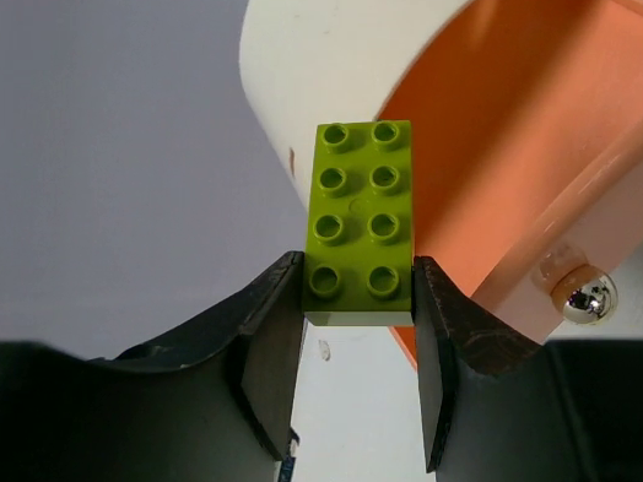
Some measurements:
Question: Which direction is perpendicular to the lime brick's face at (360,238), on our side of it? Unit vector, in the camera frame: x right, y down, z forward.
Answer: (-0.17, -0.40, -0.90)

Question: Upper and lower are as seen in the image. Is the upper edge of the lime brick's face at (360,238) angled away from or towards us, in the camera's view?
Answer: away

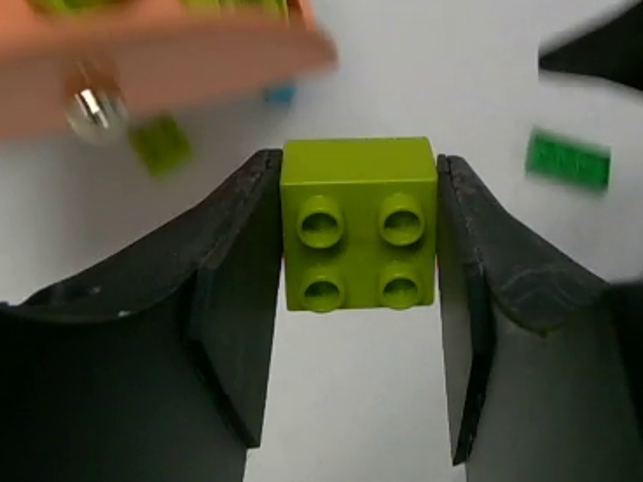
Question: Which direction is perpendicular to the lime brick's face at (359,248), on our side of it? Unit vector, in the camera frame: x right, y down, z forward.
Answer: (-0.03, 0.59, -0.80)

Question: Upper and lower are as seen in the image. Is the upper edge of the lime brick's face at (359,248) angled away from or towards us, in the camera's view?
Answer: towards

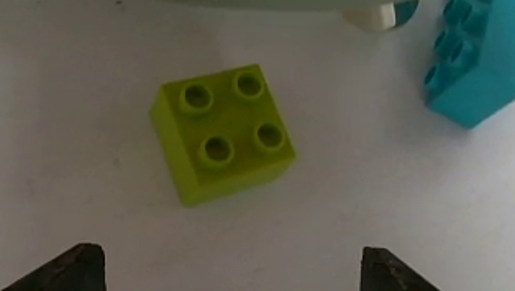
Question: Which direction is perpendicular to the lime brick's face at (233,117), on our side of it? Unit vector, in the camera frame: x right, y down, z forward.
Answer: (0.30, -0.34, -0.89)

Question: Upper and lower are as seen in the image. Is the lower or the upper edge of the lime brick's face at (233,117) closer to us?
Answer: lower

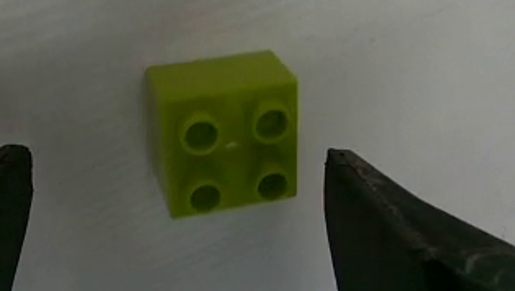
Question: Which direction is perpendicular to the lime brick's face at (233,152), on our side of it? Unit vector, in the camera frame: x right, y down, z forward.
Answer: (0.32, 0.45, -0.83)

